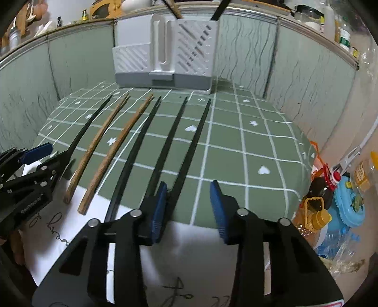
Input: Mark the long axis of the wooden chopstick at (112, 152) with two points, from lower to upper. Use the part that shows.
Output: (80, 213) and (153, 94)
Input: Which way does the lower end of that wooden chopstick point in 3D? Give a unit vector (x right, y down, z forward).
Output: (-0.13, 0.72, -0.68)
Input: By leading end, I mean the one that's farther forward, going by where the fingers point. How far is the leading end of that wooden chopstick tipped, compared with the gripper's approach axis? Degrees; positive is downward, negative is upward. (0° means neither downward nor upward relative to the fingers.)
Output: -31
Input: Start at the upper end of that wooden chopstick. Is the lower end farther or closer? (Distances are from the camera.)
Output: Closer.
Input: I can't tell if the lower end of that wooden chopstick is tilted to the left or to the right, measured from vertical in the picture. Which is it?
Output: Left.
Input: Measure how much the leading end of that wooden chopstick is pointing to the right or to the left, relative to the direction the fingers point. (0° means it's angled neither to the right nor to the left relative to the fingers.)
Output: 9° right.
